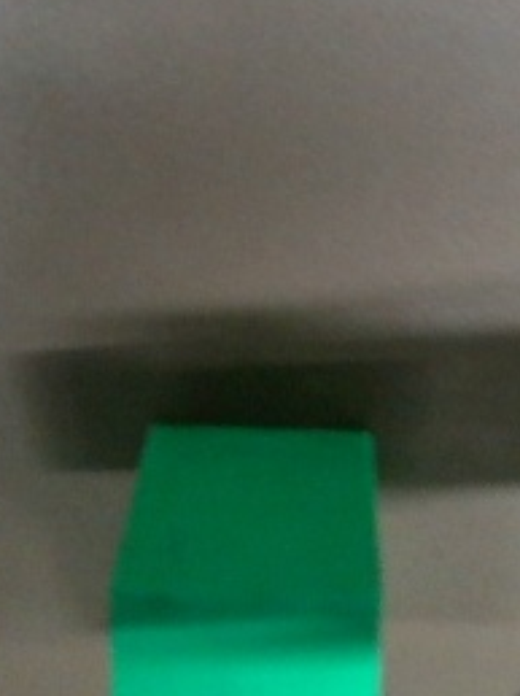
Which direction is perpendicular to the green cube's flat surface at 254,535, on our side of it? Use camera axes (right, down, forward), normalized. x=0.01, y=-0.87, z=-0.50
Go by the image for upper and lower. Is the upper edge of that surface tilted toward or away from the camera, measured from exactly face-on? away
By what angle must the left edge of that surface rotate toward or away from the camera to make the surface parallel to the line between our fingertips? turn it away from the camera by 2°
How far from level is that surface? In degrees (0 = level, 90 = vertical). 89°
